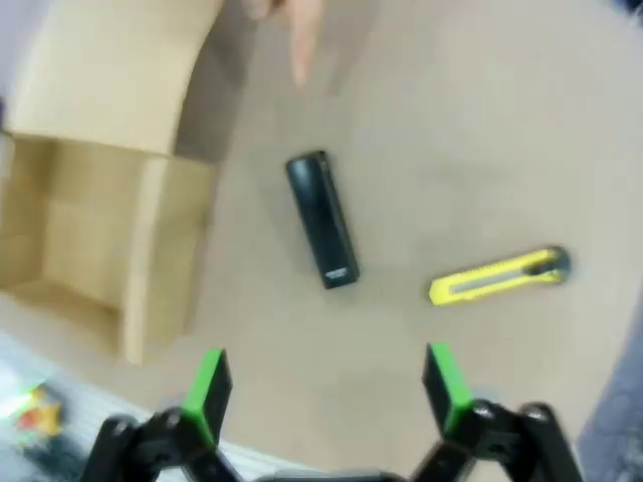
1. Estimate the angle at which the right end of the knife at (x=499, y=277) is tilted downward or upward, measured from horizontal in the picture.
14 degrees upward
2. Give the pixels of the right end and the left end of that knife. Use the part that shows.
(x=571, y=259) and (x=428, y=294)
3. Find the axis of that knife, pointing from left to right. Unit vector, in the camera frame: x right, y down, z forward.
x=0.97, y=-0.21, z=-0.16
